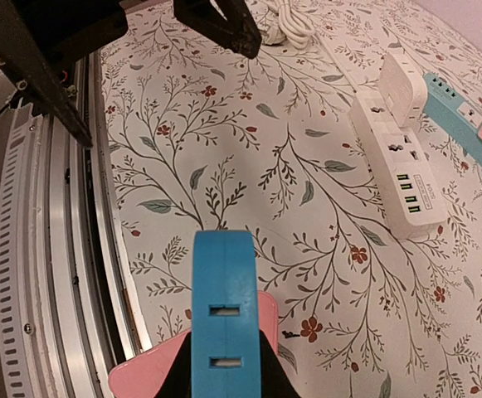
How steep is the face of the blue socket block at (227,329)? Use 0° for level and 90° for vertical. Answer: 4°
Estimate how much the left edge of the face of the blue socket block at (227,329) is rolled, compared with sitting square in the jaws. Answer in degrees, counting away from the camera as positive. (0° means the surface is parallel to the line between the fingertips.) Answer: 2
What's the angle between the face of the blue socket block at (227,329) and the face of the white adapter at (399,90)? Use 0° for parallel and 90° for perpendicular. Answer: 81°
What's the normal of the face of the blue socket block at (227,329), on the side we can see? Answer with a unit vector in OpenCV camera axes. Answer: x=0.01, y=-0.51, z=-0.86
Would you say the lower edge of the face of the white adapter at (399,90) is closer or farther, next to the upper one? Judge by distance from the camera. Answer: farther
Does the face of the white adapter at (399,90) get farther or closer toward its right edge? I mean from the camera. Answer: closer
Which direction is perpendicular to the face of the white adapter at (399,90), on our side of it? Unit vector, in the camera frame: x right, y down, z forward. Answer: x=-0.98, y=0.15, z=0.08
